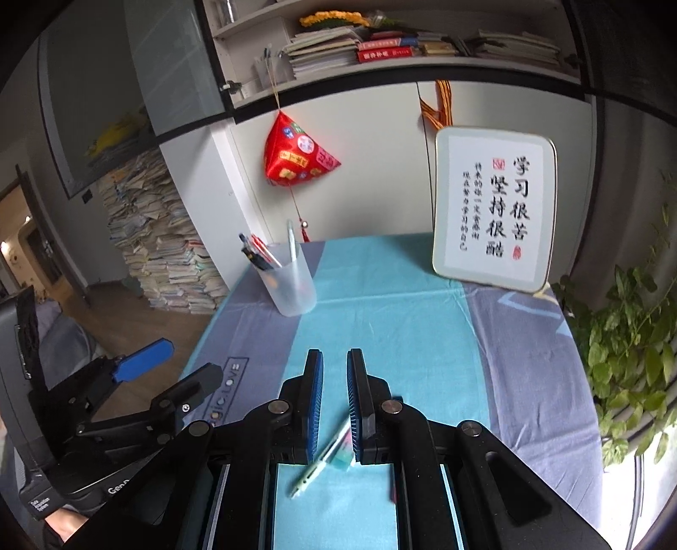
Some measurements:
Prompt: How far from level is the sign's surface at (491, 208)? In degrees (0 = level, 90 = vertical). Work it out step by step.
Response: Normal (right, down, forward): x=-0.52, y=0.23, z=-0.82
Up: x=-0.22, y=-0.77, z=-0.60
Result: 65°.

